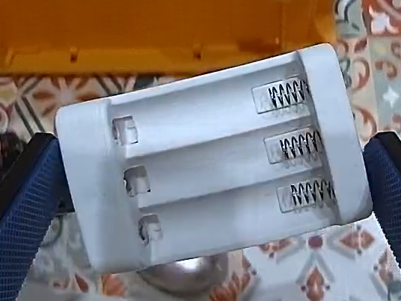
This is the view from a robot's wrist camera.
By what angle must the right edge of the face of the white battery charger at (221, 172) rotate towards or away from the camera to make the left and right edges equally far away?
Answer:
turn it away from the camera by 1°
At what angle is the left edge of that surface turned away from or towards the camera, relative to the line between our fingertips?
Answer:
away from the camera by 2°
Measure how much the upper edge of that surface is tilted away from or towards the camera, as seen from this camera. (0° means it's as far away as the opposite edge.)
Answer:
towards the camera by 6°
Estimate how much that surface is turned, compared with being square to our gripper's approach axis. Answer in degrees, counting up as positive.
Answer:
28
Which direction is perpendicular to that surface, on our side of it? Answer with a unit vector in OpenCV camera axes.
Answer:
(-0.07, 0.06, -1.00)
